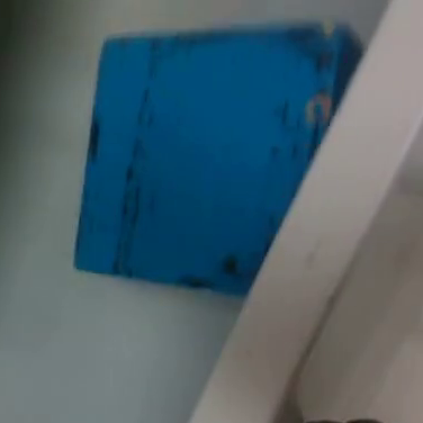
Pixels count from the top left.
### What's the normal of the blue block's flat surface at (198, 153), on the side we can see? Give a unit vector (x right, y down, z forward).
(-0.44, -0.08, -0.90)

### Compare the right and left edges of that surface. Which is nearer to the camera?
right

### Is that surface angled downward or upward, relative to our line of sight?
up

